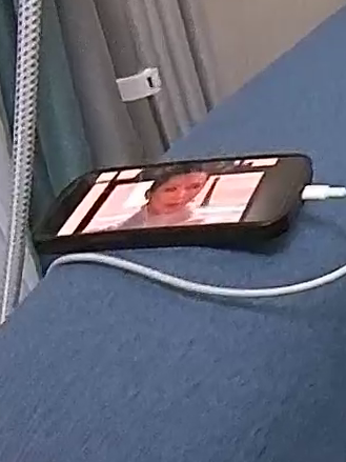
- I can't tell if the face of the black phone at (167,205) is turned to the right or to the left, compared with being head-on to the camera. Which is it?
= left
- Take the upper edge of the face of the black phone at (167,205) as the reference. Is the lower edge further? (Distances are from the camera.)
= no
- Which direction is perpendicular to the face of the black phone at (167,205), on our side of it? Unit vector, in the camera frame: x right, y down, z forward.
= x=-0.26, y=-0.83, z=-0.49
